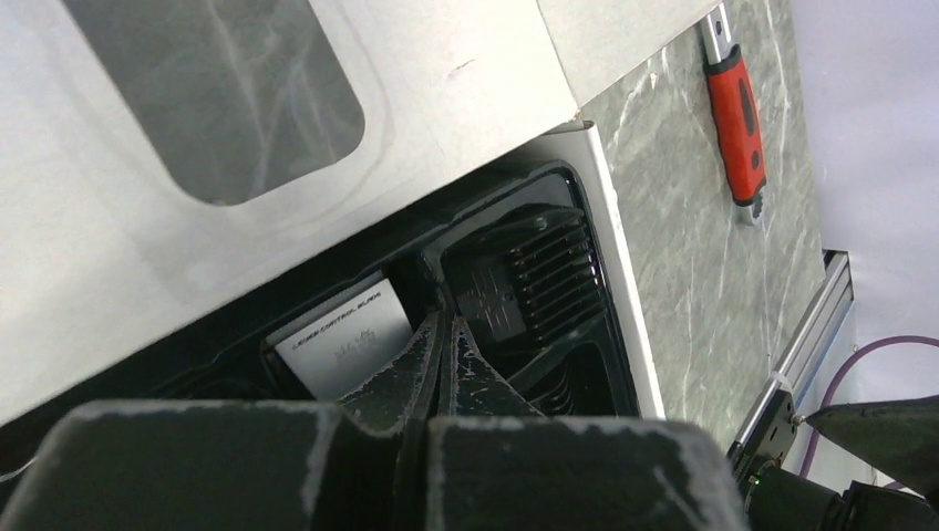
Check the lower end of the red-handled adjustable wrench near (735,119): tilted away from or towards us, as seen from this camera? away
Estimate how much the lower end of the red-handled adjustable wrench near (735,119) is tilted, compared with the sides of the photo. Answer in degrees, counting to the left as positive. -12
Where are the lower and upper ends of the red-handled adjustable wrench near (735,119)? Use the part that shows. (757,224) and (712,7)
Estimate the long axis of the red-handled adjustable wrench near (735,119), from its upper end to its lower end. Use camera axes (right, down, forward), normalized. x=0.44, y=0.78, z=0.45
